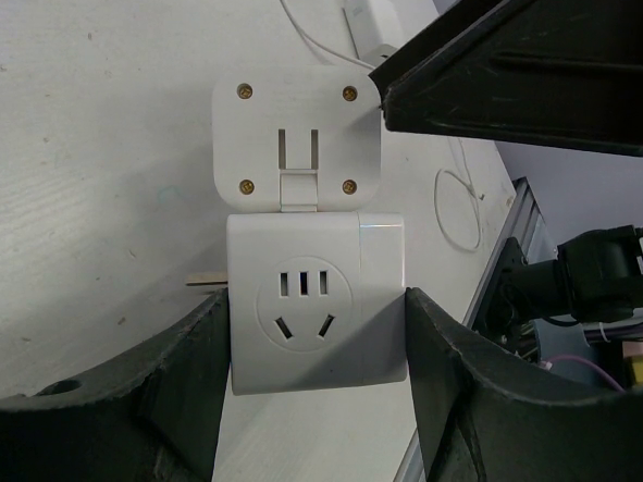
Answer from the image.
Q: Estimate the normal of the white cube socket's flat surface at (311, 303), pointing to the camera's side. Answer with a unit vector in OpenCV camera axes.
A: [0.11, -0.02, -0.99]
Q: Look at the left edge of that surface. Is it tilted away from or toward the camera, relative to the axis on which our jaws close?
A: Toward the camera
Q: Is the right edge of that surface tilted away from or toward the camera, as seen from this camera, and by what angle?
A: 5° away from the camera
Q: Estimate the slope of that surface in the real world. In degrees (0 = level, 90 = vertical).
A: 43°
